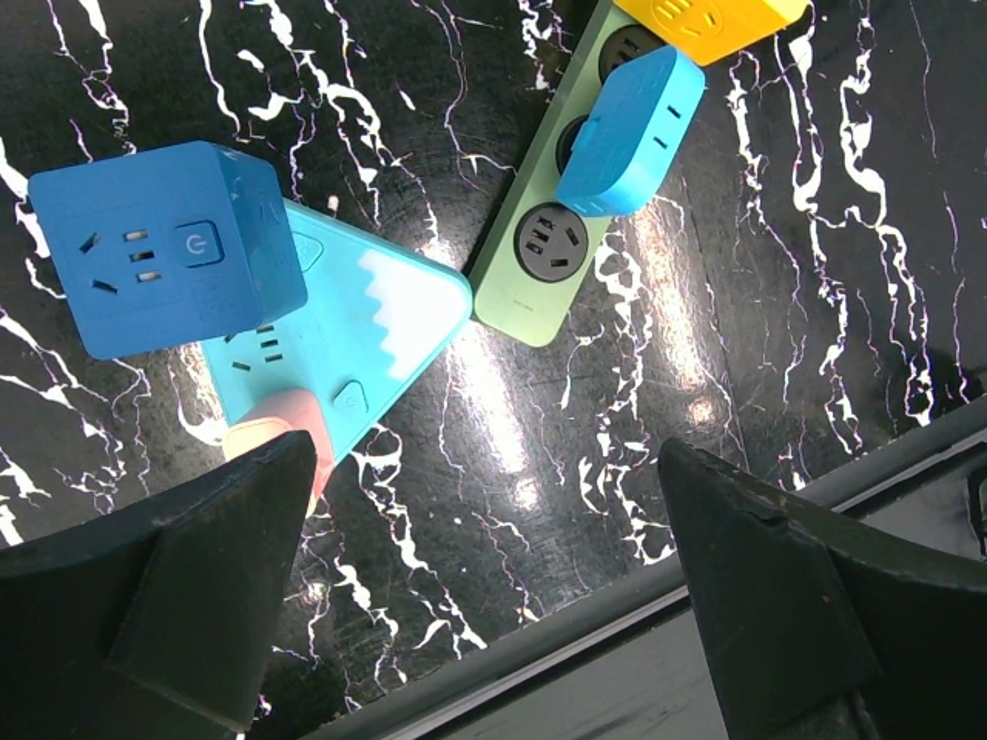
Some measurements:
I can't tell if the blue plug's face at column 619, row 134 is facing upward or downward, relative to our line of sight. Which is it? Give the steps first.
Normal (right, down, forward): (-0.83, -0.36, -0.43)
Result: up

